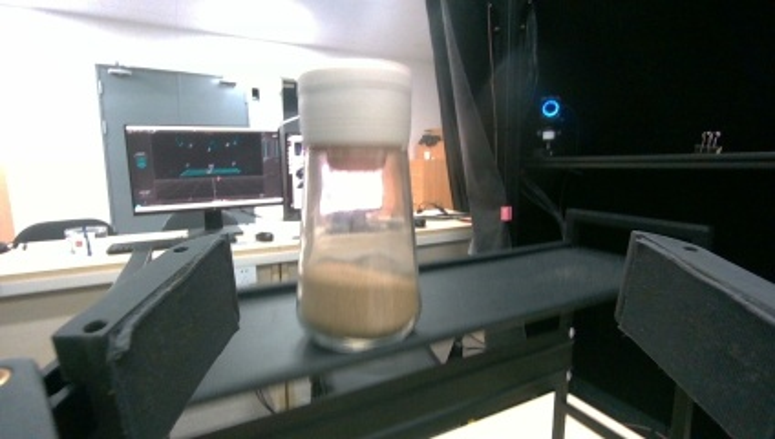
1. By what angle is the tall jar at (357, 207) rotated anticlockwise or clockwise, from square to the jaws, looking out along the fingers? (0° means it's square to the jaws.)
Clockwise by 2 degrees
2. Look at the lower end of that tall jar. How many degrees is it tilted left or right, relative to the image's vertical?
Left by 1 degree
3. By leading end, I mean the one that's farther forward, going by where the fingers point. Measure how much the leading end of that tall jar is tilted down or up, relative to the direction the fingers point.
Up by 73 degrees
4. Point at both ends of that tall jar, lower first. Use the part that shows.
(353, 352) and (361, 60)
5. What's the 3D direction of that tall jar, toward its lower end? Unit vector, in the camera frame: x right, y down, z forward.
(-0.03, 1.00, 0.01)
